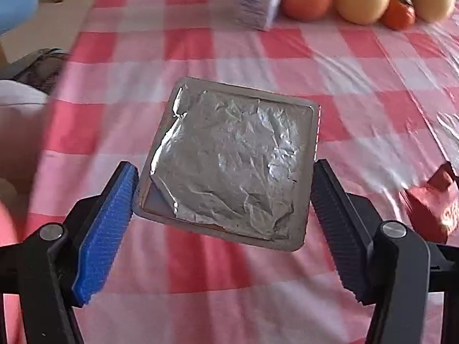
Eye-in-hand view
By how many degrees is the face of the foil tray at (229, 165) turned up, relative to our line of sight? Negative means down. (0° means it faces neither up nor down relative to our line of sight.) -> 18
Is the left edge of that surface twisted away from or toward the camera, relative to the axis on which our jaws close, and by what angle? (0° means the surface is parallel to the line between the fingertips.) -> toward by 2°
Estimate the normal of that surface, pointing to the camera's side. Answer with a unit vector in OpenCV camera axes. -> x=0.06, y=-0.30, z=-0.95
